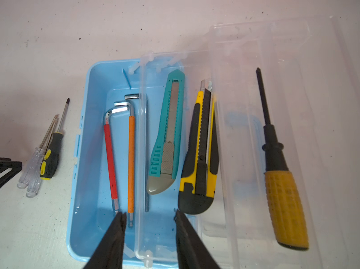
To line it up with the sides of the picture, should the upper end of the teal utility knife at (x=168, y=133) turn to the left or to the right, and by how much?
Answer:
turn it left by 8°
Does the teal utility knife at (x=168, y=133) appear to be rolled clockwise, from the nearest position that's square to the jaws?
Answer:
yes
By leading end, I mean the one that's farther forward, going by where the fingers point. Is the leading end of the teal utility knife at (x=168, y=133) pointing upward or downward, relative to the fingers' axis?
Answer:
up
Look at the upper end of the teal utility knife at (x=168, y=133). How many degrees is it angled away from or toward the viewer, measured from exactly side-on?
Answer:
away by 22°
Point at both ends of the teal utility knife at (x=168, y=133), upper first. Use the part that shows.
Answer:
(x=177, y=69) and (x=158, y=196)
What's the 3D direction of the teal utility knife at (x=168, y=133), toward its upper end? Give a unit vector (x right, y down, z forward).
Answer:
x=0.12, y=-0.94, z=0.33
